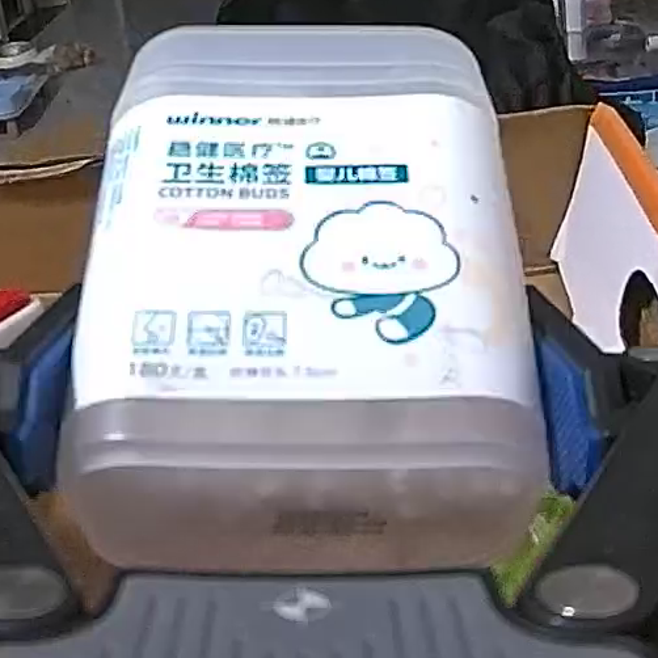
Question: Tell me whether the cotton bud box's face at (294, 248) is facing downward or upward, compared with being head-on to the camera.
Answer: up

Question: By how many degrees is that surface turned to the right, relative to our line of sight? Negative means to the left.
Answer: 0

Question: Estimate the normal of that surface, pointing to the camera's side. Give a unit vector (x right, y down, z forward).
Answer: x=0.03, y=-0.58, z=-0.82

